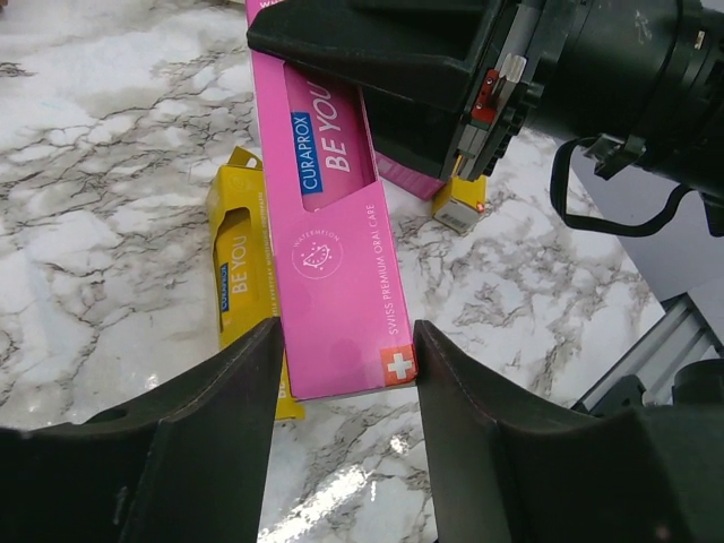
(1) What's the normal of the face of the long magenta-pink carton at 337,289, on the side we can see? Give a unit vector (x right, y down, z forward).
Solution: x=-0.08, y=-0.33, z=-0.94
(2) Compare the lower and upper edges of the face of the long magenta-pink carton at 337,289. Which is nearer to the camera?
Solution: The lower edge.
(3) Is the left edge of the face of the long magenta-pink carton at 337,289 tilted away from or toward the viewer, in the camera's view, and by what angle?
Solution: Away from the viewer by 8 degrees.
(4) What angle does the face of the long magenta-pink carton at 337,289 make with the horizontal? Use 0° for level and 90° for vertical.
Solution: 34 degrees.
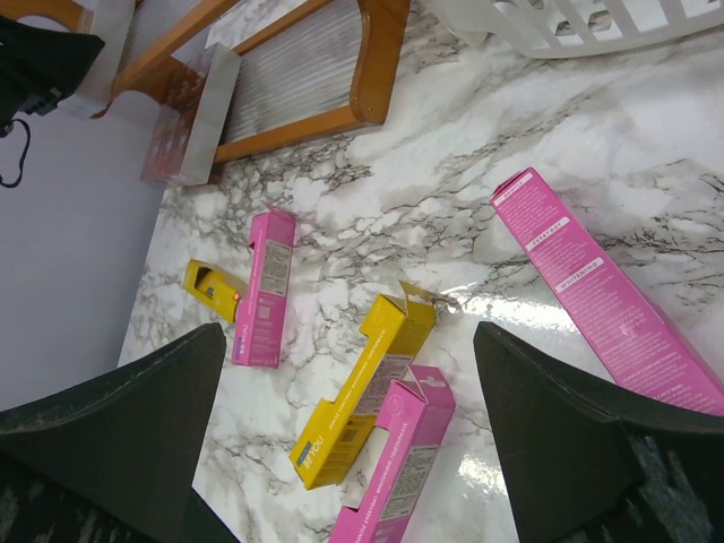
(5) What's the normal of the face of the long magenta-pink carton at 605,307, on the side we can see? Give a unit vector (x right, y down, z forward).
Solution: x=-0.67, y=-0.24, z=-0.70
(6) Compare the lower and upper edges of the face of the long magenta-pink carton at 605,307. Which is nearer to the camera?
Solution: The lower edge.
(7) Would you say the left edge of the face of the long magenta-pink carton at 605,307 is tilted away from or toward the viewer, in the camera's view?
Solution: Away from the viewer.
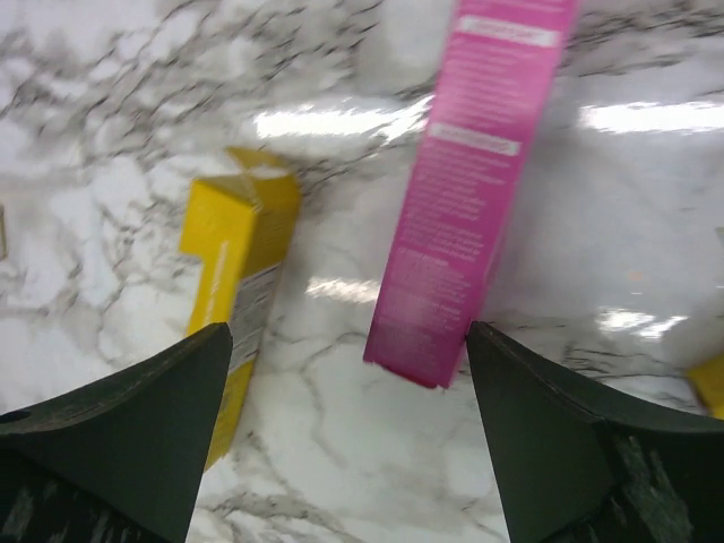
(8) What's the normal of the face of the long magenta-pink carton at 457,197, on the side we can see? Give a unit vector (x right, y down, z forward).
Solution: x=-0.37, y=0.20, z=-0.91
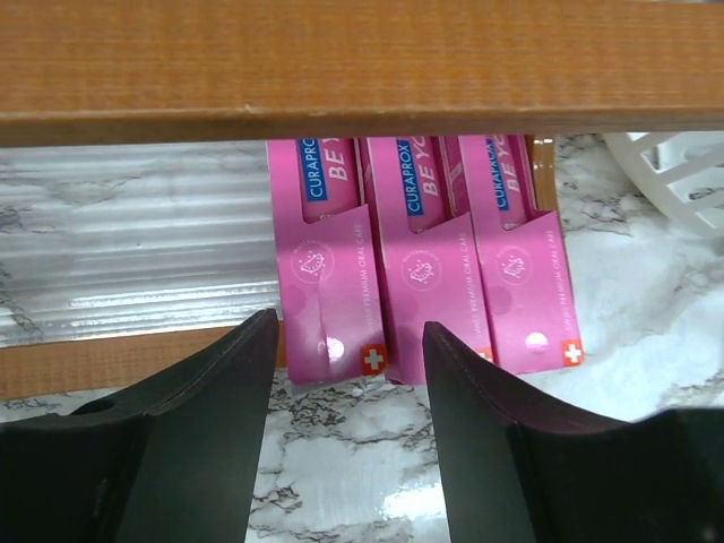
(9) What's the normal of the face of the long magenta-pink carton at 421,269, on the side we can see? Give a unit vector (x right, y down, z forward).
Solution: x=0.16, y=-0.18, z=-0.97
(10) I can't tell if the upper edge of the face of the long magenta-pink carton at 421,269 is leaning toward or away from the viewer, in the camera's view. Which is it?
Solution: Away from the viewer.
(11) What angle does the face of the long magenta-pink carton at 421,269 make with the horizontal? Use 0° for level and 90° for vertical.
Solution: 3 degrees.
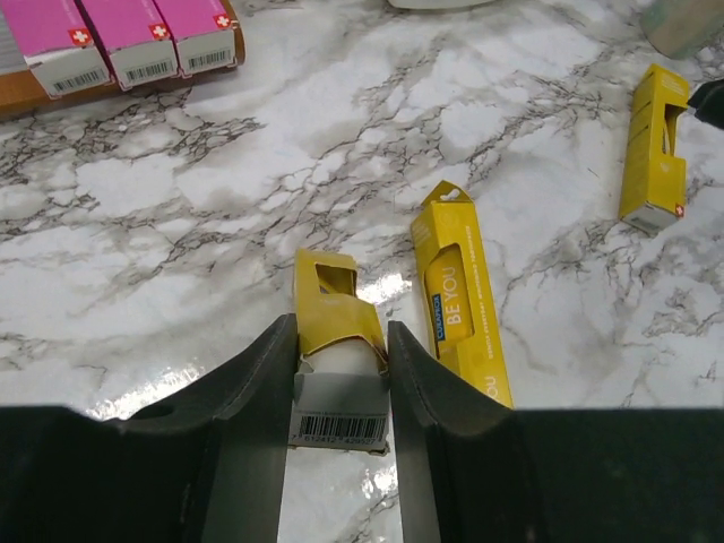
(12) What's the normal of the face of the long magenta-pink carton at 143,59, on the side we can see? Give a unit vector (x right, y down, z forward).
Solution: x=0.46, y=0.86, z=-0.21
